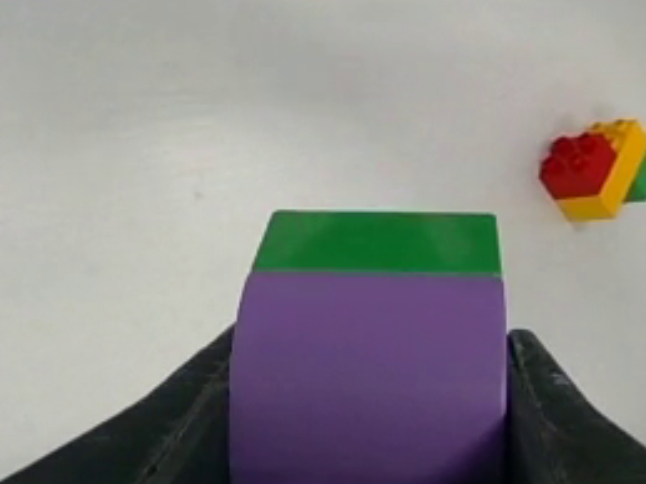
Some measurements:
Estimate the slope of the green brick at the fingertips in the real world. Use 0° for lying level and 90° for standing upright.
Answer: 41°.
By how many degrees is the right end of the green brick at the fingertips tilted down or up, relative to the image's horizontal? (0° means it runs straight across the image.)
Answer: 0°.
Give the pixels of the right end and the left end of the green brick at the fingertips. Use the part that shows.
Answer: (500,243) and (255,243)
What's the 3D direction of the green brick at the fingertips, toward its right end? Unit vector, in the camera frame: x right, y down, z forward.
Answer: (1.00, 0.00, -0.03)
